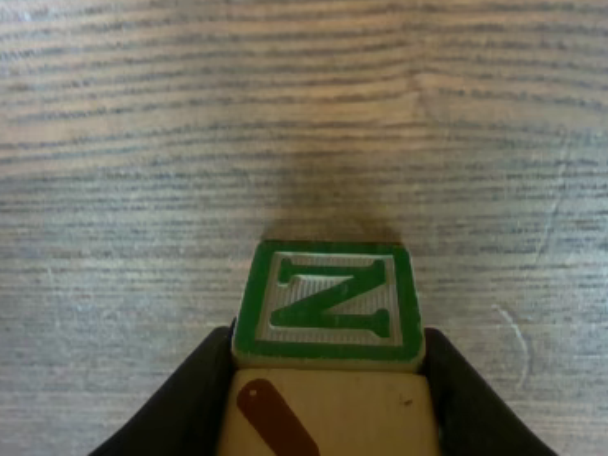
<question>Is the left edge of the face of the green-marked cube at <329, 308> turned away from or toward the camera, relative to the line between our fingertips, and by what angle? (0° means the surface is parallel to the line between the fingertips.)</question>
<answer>2° toward the camera</answer>
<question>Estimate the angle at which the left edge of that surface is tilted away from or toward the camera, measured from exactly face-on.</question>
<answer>4° toward the camera</answer>
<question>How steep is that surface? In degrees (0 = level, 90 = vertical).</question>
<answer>89°</answer>
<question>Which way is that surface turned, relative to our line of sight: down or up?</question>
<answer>Up</answer>
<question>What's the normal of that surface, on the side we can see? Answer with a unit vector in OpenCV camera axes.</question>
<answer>x=0.03, y=-0.84, z=-0.54</answer>
